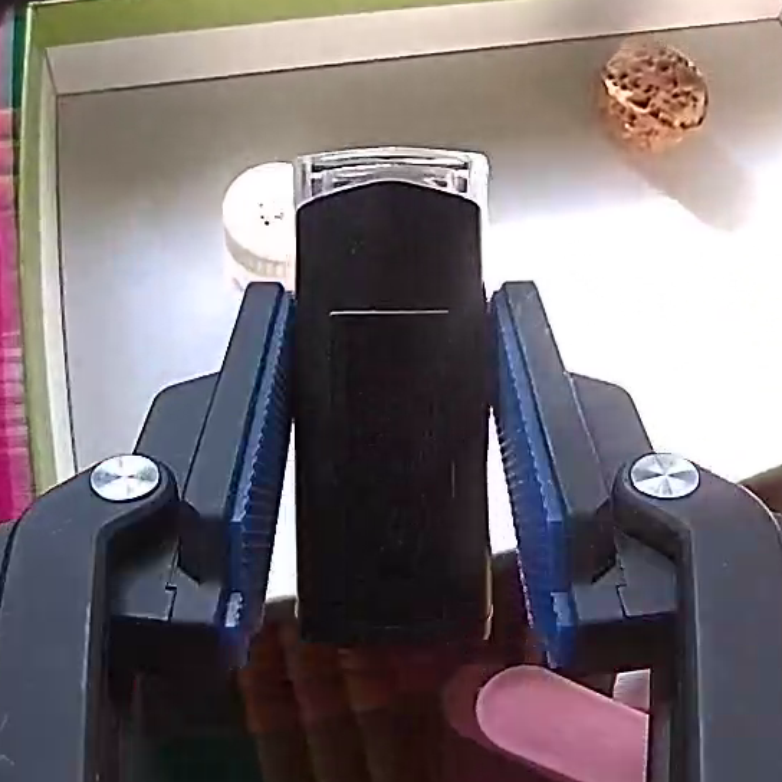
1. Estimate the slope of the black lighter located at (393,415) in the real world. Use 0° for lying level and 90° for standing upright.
15°
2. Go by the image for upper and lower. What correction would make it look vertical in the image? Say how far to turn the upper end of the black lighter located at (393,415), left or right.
Turn it 1° right
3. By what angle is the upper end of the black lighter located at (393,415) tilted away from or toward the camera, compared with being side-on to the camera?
5° away from the camera
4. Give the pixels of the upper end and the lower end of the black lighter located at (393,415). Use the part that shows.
(389,173) and (397,656)
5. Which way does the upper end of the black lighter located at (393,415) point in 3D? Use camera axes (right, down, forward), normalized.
x=-0.02, y=-0.99, z=0.10
